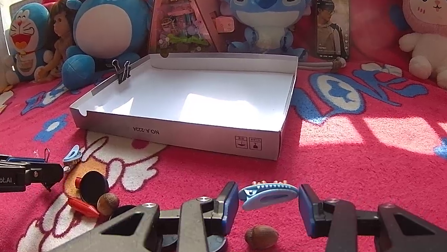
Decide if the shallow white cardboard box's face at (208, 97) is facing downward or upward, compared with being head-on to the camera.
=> Up
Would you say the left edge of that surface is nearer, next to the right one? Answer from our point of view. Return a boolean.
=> False
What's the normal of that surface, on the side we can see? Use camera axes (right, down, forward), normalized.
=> (-0.10, -0.82, -0.57)
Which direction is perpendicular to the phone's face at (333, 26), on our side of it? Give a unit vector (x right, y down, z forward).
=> (-0.25, 0.19, -0.95)
